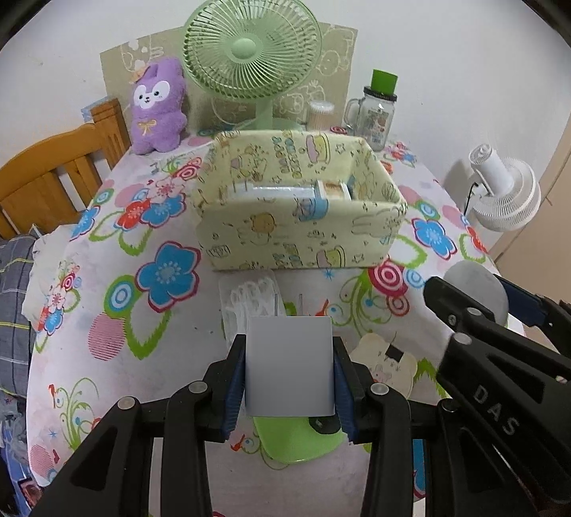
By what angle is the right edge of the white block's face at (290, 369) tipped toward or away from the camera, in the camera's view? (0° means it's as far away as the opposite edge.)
away by 3 degrees
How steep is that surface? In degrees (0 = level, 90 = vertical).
7 degrees
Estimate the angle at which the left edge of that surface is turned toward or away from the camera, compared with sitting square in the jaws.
toward by 1 degree
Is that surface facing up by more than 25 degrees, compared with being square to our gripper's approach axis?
yes
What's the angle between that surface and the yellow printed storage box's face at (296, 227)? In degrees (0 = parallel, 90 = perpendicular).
85 degrees
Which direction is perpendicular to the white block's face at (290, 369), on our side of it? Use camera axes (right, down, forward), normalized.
x=0.03, y=-0.52, z=-0.85
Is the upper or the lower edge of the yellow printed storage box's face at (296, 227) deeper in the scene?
lower
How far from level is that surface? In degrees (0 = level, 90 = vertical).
88 degrees
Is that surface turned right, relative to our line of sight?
yes
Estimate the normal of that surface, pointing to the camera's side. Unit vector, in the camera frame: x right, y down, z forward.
x=0.07, y=0.80, z=-0.59
